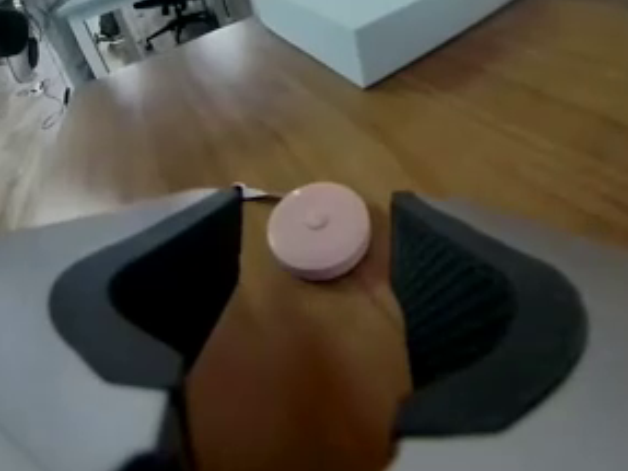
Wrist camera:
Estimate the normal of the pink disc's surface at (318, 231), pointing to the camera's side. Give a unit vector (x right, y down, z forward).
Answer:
x=-0.21, y=-0.50, z=-0.84
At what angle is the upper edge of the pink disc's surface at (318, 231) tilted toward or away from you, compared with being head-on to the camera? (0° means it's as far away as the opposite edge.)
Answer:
Away by 31°
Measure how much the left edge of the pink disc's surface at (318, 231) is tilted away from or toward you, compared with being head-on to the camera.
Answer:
Away by 13°
